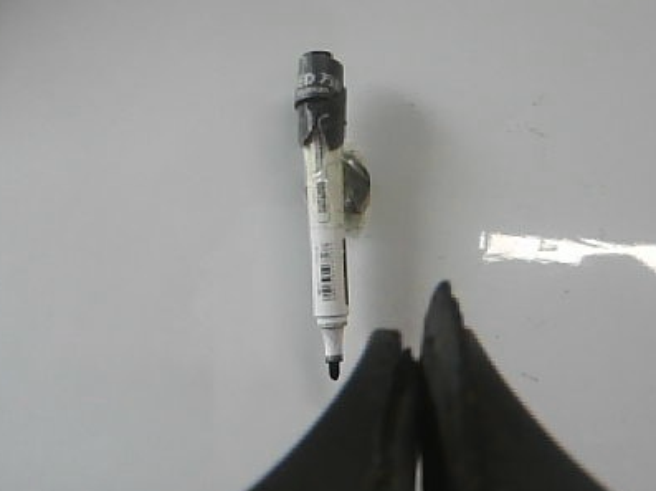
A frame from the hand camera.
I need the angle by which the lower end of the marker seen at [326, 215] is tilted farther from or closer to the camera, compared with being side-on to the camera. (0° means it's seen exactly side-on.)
2 degrees closer
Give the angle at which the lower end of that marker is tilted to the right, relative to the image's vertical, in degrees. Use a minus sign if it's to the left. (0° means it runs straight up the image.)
3
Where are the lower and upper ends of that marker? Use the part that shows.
[334, 379] and [317, 51]
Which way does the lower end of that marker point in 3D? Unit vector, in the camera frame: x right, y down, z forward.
[0.06, 1.00, 0.01]
